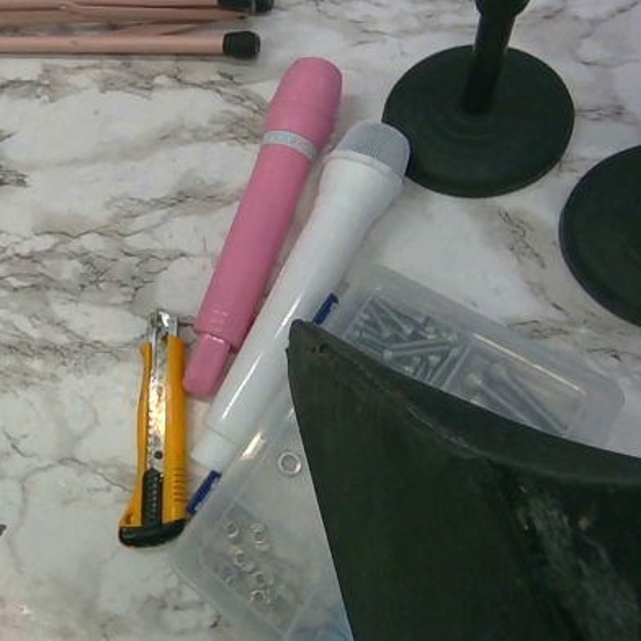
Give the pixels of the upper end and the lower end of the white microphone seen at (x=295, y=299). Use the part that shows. (x=390, y=127) and (x=203, y=465)
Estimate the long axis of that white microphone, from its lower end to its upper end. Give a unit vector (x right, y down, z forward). (0.47, -0.87, 0.18)
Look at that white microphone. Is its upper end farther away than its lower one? Yes.
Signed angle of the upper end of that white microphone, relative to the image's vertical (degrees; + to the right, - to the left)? 29
